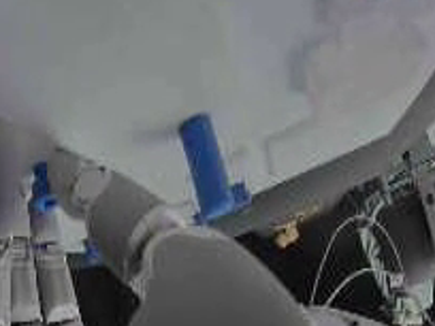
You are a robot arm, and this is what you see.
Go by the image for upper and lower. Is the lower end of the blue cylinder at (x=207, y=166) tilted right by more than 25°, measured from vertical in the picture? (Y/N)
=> N
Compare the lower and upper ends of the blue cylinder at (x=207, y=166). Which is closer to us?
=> lower
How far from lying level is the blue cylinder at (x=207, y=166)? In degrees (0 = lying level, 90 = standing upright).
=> 80°
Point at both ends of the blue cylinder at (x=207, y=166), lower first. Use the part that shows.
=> (x=219, y=216) and (x=193, y=117)
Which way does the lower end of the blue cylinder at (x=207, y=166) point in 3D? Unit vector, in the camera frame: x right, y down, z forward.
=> (0.29, 0.85, -0.43)
